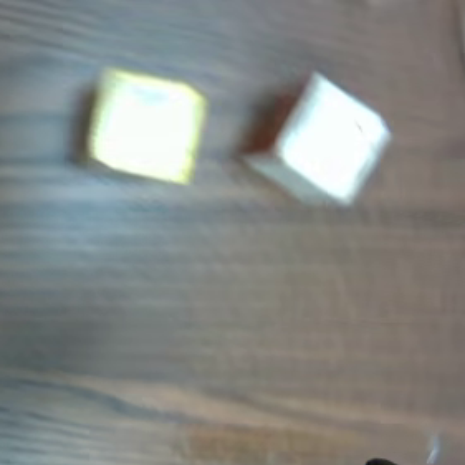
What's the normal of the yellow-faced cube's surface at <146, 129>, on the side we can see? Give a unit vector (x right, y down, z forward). [0.42, 0.07, -0.90]
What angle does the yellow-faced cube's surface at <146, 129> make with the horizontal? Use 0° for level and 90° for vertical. 2 deg.
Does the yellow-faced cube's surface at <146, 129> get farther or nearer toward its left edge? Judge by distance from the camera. Nearer.
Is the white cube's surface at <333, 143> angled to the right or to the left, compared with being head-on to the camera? Right.
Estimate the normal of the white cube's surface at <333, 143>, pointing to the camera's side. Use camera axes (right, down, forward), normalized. [0.44, 0.14, -0.89]
